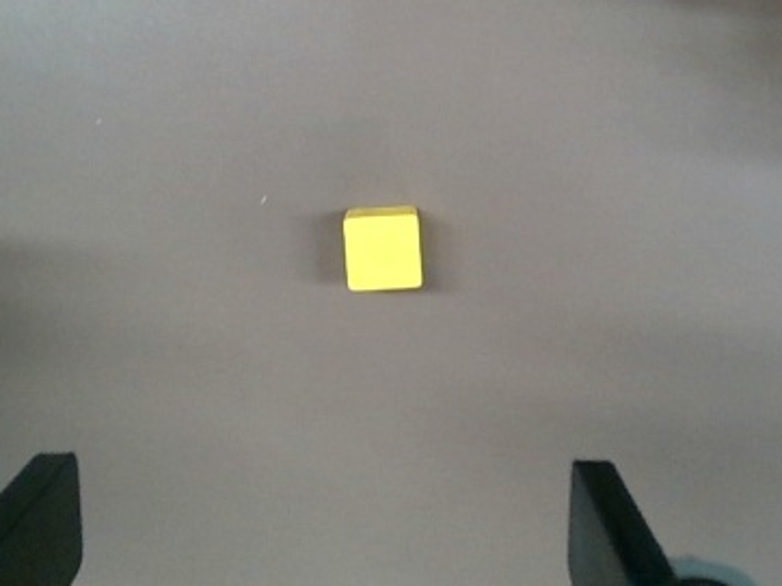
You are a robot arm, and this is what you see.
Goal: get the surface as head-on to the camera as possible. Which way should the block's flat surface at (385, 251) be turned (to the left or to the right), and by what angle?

turn it right by 1°

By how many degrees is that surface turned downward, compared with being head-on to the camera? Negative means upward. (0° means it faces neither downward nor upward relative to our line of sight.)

10

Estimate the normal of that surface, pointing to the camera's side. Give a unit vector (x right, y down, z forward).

(-0.01, 0.22, -0.97)

